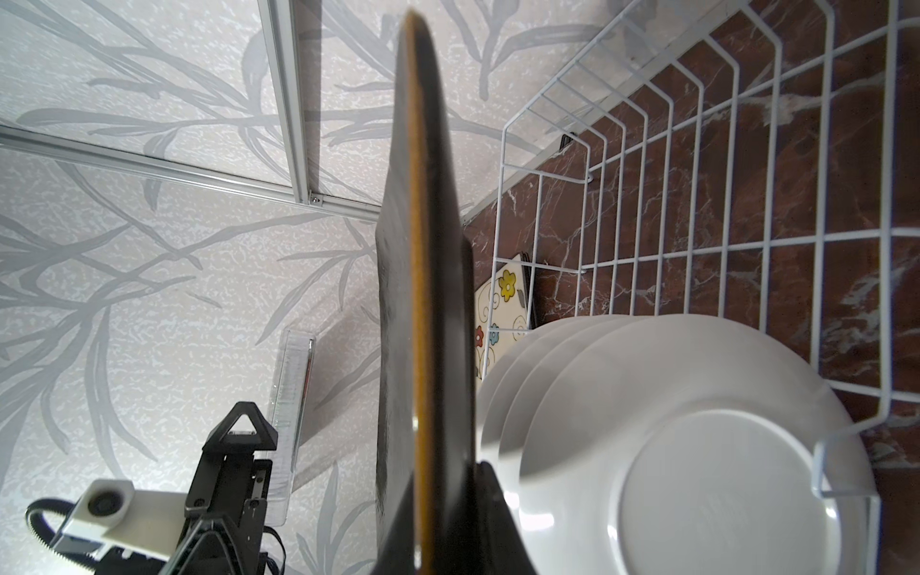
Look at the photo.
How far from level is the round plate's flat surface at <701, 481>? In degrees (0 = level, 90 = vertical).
69 degrees
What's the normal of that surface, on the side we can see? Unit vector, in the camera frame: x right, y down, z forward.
[0.02, -0.08, -1.00]
